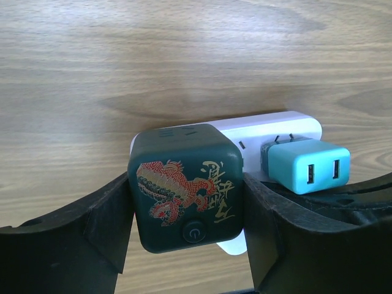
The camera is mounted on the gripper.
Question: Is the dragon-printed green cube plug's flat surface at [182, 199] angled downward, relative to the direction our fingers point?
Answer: no

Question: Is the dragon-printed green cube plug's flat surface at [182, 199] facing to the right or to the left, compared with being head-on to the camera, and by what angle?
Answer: 6 deg right

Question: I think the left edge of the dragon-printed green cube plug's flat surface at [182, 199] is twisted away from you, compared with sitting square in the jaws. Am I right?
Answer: no

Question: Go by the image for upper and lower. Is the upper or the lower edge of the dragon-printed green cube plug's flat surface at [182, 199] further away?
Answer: lower

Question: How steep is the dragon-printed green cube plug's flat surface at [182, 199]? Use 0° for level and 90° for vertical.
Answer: 12 deg

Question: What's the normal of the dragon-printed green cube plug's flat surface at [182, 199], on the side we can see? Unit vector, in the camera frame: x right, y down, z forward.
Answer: (0.15, 0.20, -0.97)

